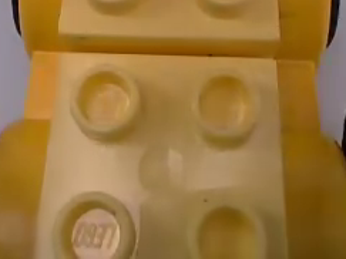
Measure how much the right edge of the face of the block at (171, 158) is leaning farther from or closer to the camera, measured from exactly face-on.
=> 1° closer to the camera
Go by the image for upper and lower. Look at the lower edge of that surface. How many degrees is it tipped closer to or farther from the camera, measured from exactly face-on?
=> 8° closer to the camera
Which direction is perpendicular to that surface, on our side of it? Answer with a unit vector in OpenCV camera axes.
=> (-0.02, -0.18, -0.98)
